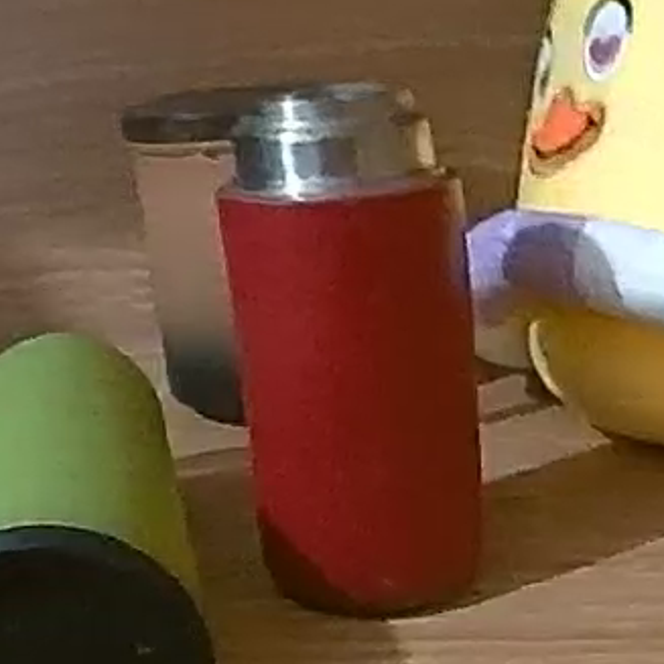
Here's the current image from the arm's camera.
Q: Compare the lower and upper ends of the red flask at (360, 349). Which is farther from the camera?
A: Lower
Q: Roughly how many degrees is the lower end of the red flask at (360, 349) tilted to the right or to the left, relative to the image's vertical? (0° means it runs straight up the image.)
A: Right by 6 degrees
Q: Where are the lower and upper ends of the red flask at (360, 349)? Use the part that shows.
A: (381, 614) and (325, 86)
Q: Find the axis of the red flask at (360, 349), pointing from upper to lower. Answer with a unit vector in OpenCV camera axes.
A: (0.10, 0.97, 0.24)
